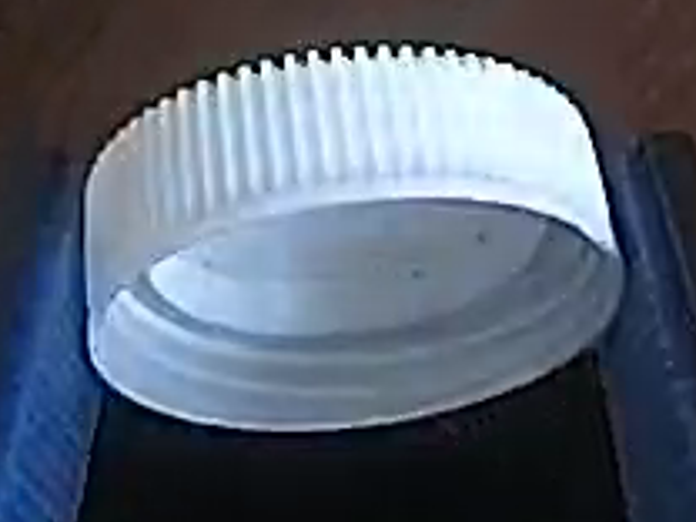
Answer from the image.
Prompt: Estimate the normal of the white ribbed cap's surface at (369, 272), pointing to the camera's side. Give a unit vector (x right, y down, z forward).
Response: x=-0.02, y=0.64, z=-0.77

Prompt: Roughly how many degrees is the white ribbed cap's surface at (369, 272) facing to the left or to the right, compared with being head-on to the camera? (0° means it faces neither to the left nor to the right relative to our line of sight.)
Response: Left by 1°.

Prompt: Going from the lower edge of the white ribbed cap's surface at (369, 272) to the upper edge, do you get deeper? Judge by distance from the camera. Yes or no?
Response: No.

